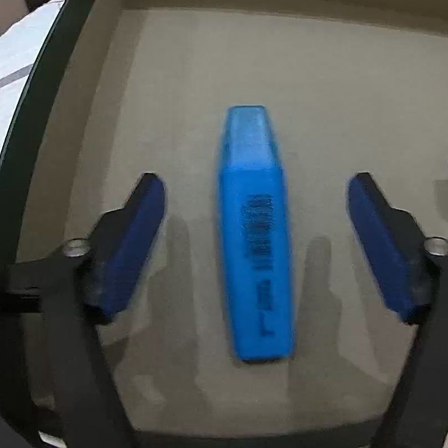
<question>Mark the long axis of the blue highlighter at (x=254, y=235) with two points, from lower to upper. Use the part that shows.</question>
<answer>(x=261, y=362) and (x=248, y=105)</answer>
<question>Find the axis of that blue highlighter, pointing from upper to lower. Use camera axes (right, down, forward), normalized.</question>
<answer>x=0.02, y=0.99, z=-0.15</answer>
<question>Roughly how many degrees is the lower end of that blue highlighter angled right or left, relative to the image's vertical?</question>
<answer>right by 3°</answer>
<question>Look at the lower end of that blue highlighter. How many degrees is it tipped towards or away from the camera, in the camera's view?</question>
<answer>towards by 8°</answer>
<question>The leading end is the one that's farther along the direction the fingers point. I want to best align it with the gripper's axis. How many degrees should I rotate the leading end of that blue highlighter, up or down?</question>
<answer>turn it down by 44°</answer>
